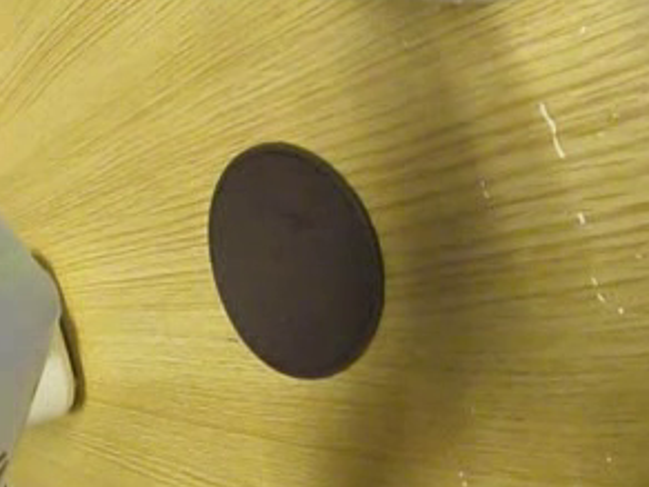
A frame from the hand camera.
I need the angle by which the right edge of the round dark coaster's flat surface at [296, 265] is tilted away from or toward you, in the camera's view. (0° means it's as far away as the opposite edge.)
Toward me by 40 deg.

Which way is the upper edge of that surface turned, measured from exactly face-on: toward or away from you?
Toward me.

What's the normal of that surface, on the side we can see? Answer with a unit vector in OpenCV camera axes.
(-0.60, 0.20, -0.78)

